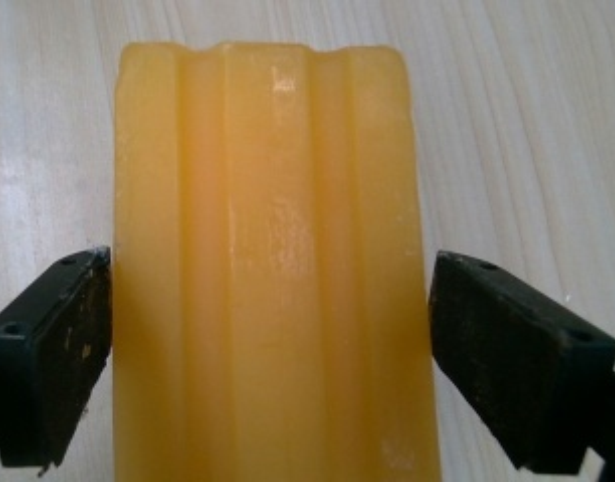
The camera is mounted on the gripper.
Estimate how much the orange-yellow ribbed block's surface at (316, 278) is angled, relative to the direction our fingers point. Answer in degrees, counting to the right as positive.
3
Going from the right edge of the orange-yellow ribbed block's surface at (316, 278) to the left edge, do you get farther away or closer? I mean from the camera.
Closer.
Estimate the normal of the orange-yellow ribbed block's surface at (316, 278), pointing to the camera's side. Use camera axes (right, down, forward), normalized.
x=0.24, y=-0.09, z=-0.97
